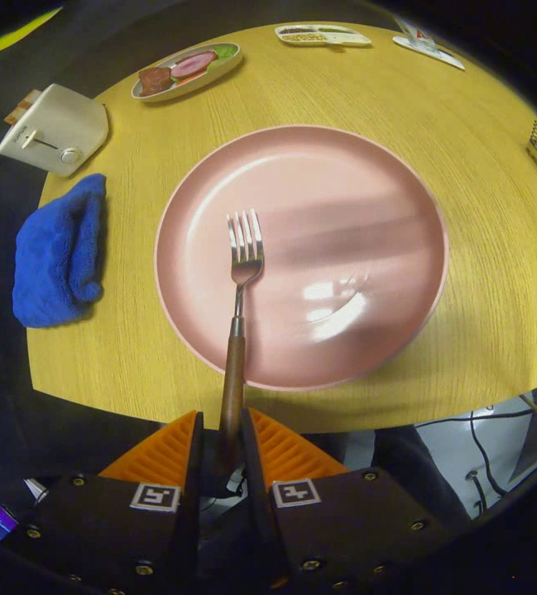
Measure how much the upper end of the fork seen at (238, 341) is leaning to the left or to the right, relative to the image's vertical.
right by 5°
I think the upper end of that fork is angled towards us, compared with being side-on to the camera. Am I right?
no
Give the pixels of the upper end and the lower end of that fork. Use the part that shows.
(248, 209) and (223, 472)
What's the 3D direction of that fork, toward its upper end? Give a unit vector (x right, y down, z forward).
(0.03, -0.90, 0.43)
